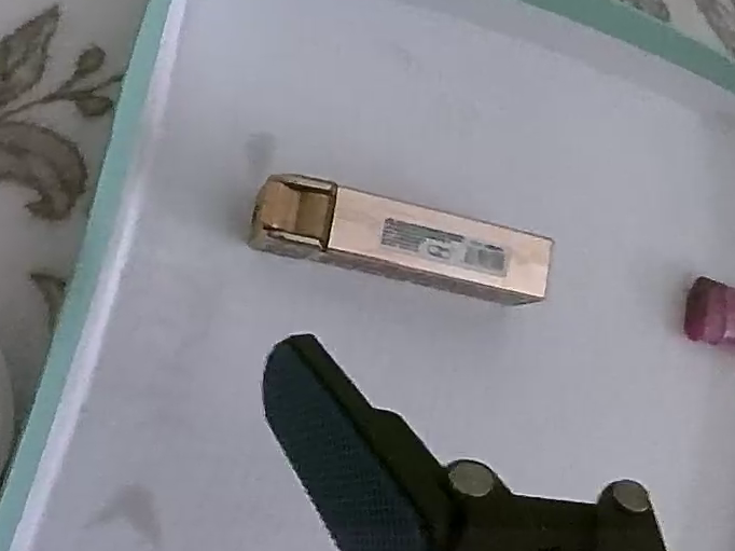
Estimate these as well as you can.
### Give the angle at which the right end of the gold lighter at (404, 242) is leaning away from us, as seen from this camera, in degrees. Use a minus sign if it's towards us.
19

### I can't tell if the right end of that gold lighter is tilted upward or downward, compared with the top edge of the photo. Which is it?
down

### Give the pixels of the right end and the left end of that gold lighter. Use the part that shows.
(549, 278) and (255, 205)

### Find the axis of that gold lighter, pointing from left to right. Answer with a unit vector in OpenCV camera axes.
(0.93, 0.23, 0.27)

